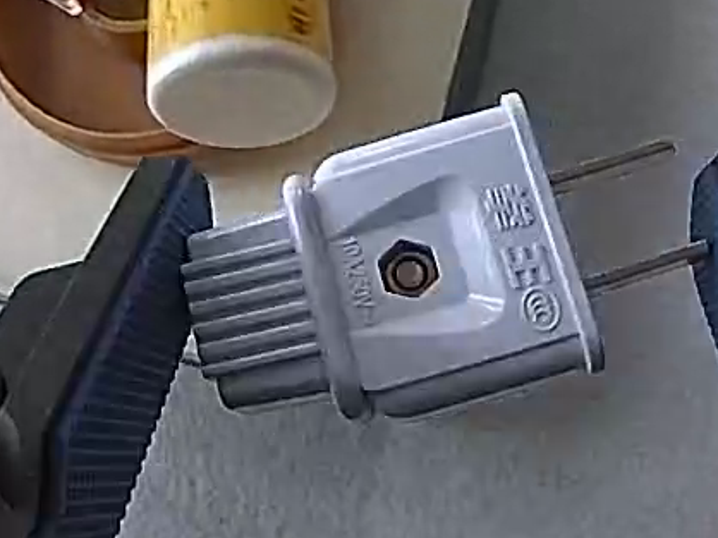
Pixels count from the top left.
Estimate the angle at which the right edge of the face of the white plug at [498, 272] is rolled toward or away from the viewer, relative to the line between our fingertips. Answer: 8° toward.
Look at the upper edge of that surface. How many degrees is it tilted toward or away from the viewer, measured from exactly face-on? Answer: 13° away.
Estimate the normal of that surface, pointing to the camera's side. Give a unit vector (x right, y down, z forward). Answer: (-0.21, -0.22, -0.95)
